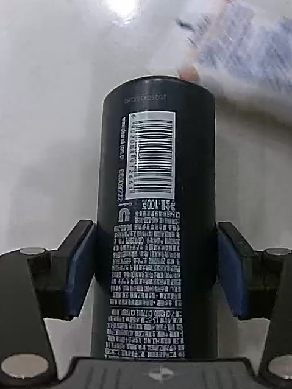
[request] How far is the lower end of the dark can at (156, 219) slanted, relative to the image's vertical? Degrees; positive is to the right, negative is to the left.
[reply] 1
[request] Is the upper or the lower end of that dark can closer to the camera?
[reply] lower
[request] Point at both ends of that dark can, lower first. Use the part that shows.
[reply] (158, 361) and (153, 76)
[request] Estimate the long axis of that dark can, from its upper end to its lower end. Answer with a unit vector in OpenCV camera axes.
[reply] [0.01, 0.97, -0.24]
